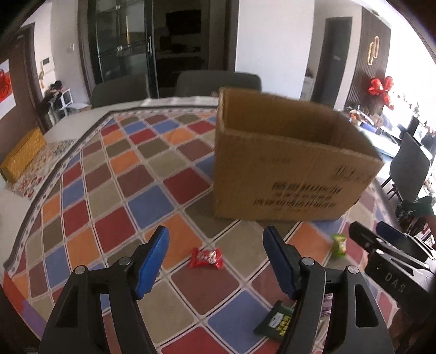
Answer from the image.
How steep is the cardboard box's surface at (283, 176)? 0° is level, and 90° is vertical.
89 degrees
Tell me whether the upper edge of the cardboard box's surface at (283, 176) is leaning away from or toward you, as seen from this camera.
toward
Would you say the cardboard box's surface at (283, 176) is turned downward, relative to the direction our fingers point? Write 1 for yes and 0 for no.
1
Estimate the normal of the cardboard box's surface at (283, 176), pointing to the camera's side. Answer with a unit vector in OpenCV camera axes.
x=-0.07, y=0.72, z=-0.69
